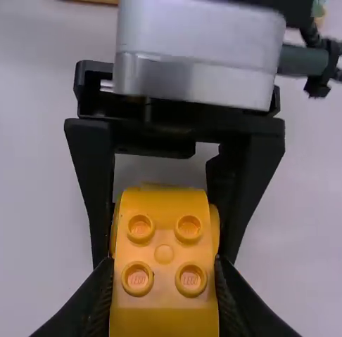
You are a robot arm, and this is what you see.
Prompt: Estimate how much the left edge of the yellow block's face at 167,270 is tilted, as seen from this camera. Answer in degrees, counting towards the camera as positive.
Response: 3

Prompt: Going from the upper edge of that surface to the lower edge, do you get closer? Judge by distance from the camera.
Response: Yes

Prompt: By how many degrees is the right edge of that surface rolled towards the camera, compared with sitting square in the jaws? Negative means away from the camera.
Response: -3

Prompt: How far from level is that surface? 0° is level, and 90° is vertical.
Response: 4°

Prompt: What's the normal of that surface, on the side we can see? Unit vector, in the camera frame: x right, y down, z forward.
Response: (0.06, -0.57, -0.82)

